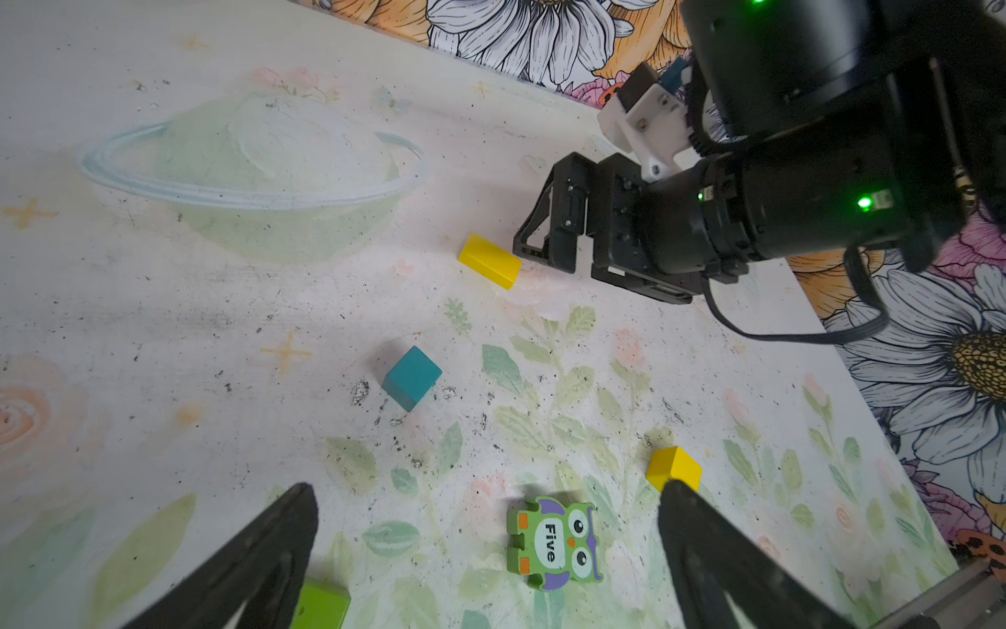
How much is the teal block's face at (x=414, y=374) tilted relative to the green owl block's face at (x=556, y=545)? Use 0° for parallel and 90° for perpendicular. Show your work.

Normal (right, down, forward): (0.39, -0.41, -0.82)
Other normal: (0.40, -0.44, -0.80)
Result: 2°

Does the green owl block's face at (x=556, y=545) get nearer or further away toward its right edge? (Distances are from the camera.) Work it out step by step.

Normal (right, down, forward): (0.40, -0.44, -0.80)
Result: Further away

